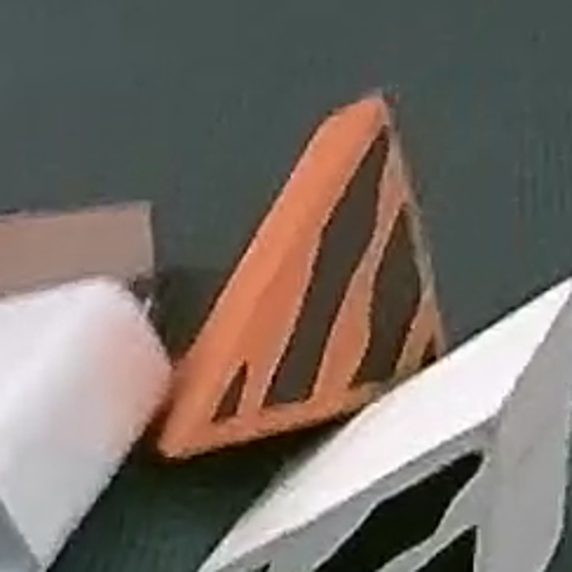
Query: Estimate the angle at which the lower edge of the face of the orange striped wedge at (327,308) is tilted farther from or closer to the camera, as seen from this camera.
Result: closer by 2 degrees
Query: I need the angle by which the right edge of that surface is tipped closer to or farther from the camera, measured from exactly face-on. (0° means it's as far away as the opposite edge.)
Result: farther by 13 degrees
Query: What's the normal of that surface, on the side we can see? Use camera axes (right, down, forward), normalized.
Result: x=0.19, y=-0.05, z=-0.98
